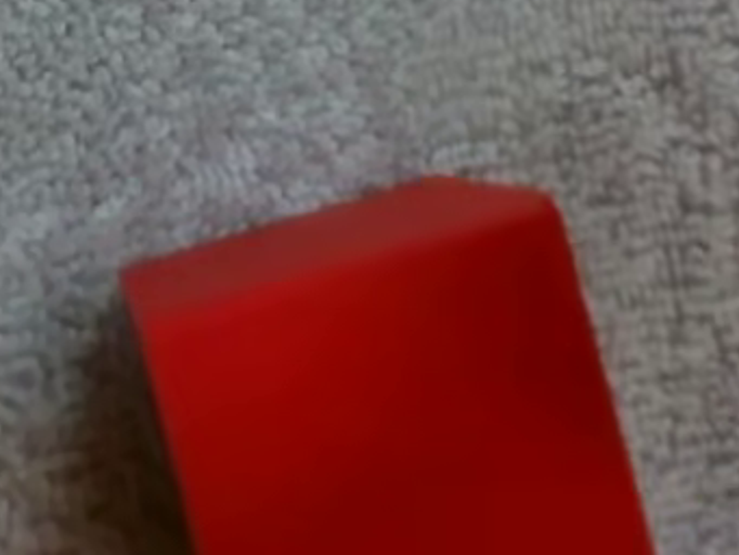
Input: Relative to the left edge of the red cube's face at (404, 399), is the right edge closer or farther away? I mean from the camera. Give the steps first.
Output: Normal (right, down, forward): x=0.26, y=0.11, z=-0.96
Result: farther away
